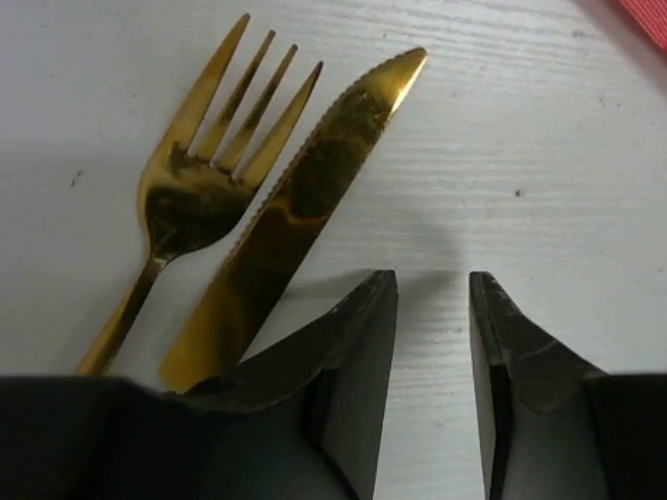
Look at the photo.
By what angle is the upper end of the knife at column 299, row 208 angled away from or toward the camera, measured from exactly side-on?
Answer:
toward the camera by 5°
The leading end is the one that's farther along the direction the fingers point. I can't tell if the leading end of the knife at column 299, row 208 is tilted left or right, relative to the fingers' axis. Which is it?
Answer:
right
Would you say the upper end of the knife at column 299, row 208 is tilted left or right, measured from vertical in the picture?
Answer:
right
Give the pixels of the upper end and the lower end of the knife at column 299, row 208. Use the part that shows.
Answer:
column 408, row 38 and column 182, row 394
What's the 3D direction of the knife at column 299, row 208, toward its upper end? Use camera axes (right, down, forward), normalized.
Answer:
[0.52, -0.85, -0.11]
